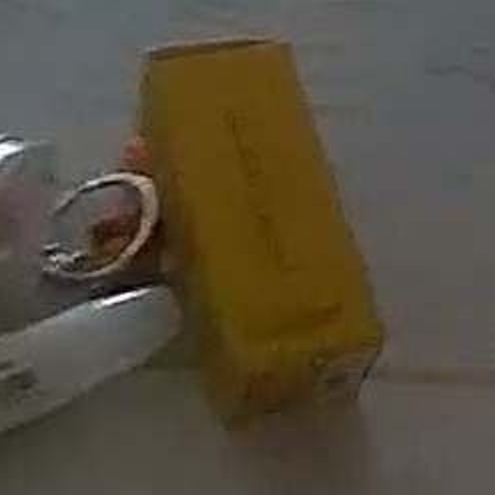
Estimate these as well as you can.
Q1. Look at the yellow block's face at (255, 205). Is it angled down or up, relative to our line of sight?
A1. Up

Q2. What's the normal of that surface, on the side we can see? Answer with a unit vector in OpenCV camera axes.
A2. [0.03, -0.41, -0.91]

